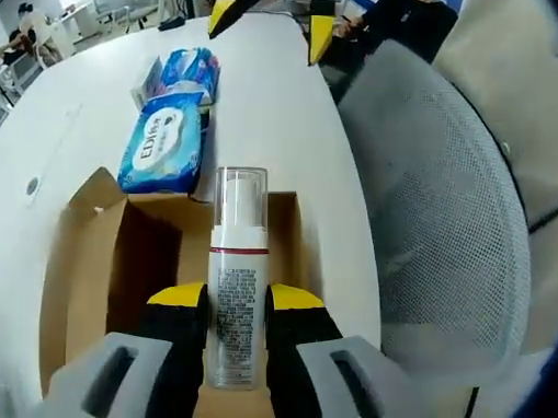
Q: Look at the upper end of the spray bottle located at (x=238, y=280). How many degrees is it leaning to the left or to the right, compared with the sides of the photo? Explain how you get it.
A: Ends: upper (x=243, y=168); lower (x=233, y=388)
Result: 2 deg right
